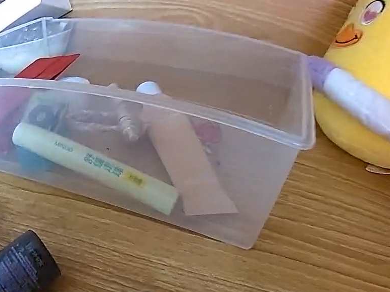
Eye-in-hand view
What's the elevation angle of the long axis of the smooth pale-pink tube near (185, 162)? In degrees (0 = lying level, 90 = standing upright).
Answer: 59°.
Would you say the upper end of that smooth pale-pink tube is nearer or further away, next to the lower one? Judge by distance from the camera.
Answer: Nearer.
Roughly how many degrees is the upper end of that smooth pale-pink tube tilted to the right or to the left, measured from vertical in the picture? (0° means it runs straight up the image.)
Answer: 29° left.
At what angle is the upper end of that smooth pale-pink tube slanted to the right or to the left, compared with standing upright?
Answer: 31° left.
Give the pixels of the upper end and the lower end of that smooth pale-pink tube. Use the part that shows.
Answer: (151, 102) and (218, 223)
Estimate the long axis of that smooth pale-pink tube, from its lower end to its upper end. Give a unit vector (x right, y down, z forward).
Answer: [-0.41, -0.81, -0.42]
